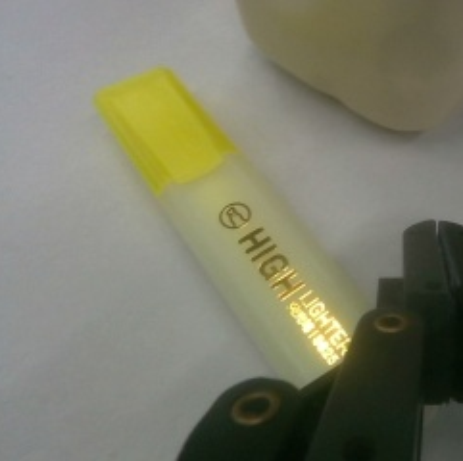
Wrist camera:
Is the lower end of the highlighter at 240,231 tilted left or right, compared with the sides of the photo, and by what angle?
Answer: 36° right
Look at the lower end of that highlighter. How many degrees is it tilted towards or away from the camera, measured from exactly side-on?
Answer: 29° towards
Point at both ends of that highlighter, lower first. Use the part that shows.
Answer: 337,363 and 126,77
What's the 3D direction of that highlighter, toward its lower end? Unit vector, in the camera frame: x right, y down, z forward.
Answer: [0.51, 0.75, -0.43]
